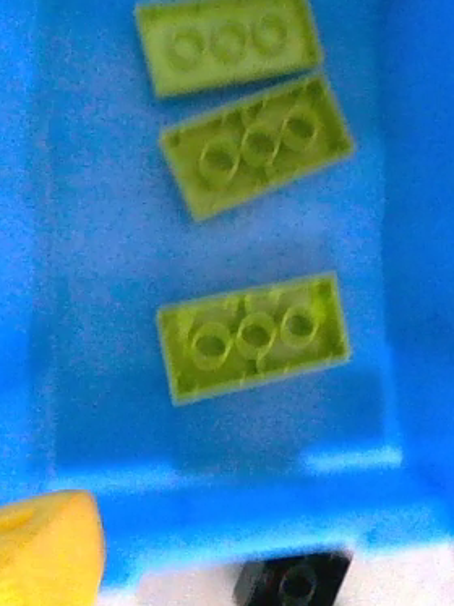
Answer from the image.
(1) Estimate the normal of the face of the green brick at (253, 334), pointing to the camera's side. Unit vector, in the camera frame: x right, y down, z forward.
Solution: [0.11, 0.00, -0.99]
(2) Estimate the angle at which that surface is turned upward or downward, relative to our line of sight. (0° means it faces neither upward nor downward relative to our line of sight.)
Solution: 3° downward
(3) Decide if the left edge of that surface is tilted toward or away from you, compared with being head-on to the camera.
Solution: toward me
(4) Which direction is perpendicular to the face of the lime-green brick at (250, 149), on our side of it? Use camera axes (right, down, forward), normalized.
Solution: [0.15, 0.02, -0.99]
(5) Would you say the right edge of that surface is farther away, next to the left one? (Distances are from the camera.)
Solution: yes
